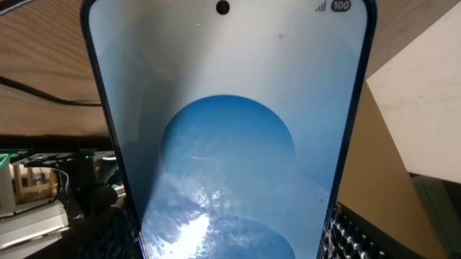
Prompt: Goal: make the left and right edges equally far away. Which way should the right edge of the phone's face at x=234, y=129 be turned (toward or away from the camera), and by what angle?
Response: turn it 3 degrees away from the camera

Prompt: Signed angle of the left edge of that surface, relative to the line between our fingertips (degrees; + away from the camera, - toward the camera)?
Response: 3

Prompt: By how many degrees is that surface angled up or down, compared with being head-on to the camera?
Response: 23 degrees down

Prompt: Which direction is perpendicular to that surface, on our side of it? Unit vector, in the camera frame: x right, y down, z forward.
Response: x=-0.06, y=0.39, z=-0.92

